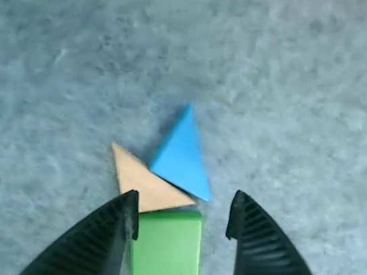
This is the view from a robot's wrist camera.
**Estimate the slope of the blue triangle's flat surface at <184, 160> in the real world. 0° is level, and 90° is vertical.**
2 degrees

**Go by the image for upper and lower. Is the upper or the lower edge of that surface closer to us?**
Upper

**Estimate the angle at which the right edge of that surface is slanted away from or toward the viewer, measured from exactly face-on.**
10 degrees away

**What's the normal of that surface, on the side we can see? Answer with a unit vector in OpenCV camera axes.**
x=0.17, y=0.21, z=-0.96

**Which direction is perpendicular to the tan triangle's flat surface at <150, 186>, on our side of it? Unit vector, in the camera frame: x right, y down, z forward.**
x=0.13, y=0.22, z=-0.97

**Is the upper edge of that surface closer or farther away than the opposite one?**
Closer

